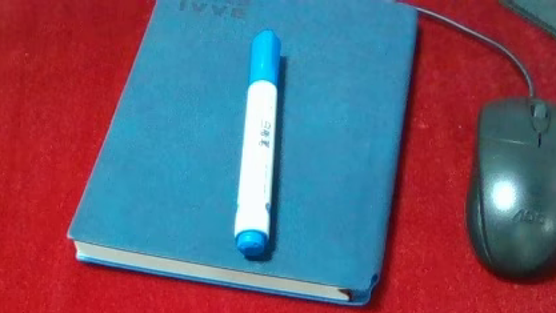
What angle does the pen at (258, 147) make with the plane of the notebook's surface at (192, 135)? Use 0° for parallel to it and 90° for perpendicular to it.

0°

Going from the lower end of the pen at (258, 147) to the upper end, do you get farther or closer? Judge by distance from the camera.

Farther

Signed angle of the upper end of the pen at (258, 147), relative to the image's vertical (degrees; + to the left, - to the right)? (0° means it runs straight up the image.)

-5

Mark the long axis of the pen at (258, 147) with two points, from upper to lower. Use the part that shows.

(268, 30) and (249, 256)

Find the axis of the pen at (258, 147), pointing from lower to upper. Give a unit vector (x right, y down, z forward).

[0.04, -0.74, 0.67]

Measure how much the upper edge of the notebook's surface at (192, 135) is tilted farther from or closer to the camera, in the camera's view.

43° farther

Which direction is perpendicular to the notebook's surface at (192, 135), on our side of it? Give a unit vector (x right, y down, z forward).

[0.05, -0.66, -0.75]

